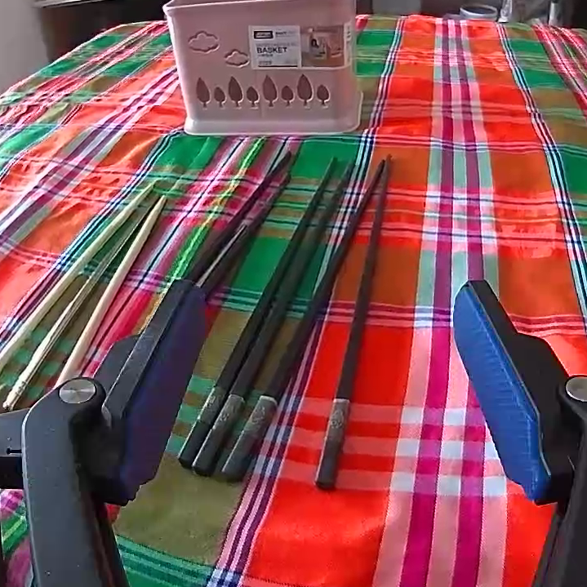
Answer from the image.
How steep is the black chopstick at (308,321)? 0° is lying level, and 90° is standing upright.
0 deg

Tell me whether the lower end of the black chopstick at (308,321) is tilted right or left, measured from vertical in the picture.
left

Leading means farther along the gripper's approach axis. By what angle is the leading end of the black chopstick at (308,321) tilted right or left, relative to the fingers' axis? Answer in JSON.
{"direction": "right", "degrees": 19}

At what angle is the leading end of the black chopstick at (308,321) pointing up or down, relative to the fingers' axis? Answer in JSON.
{"direction": "up", "degrees": 17}

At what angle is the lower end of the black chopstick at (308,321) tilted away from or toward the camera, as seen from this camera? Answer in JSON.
{"direction": "toward", "degrees": 43}

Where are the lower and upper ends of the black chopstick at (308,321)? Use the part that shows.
(229,481) and (384,158)

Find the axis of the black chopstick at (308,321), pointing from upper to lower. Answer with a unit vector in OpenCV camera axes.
(-0.36, 0.69, -0.63)

